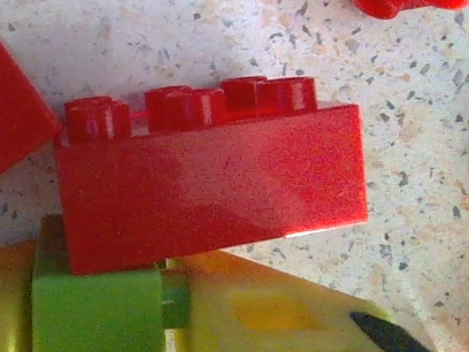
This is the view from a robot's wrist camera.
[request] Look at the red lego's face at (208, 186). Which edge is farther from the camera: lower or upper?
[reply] The lower edge.
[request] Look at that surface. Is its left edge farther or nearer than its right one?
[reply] Nearer.
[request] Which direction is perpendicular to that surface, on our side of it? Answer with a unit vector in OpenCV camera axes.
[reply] [0.39, 0.23, -0.89]
